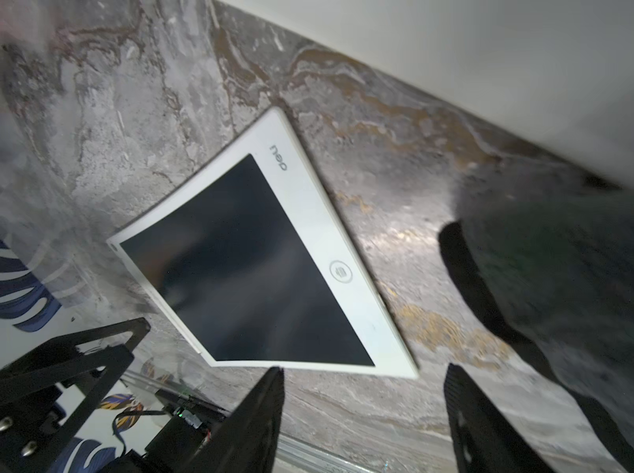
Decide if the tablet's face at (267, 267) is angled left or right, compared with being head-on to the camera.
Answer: left
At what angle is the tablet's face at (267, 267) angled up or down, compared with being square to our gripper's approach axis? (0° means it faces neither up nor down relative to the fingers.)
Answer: down by 5°
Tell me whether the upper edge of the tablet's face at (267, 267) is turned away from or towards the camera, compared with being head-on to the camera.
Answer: towards the camera
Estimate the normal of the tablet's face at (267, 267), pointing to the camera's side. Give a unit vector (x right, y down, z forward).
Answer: [-0.51, 0.49, -0.70]
